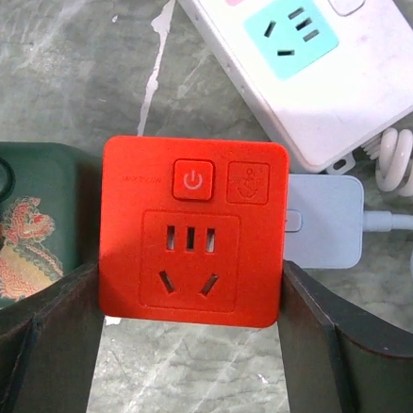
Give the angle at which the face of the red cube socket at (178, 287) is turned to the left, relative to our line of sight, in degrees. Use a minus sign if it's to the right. 7
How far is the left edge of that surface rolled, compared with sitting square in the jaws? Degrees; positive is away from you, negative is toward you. 3
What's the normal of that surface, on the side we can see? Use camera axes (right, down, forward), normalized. [-0.06, 0.03, -1.00]
